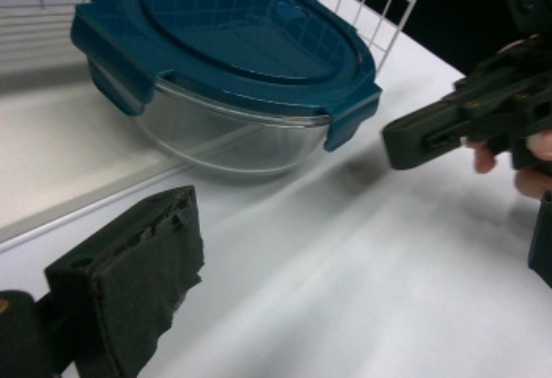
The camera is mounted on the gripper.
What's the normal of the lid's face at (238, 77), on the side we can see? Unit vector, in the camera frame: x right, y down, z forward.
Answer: [0.24, -0.62, -0.75]
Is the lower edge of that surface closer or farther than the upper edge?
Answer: closer
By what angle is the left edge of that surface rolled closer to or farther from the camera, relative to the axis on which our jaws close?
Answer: closer by 21°
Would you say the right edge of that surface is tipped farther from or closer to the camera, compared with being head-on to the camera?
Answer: farther
